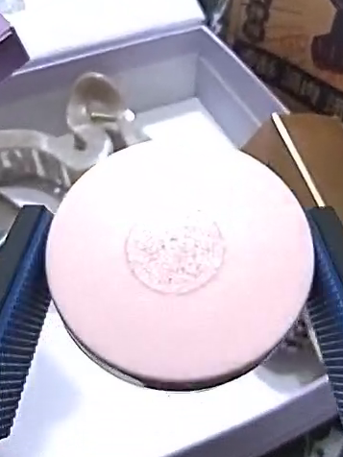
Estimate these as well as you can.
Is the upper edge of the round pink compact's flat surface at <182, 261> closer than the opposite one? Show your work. Normal (right, down, forward): x=-0.04, y=-0.39, z=-0.92
Result: No
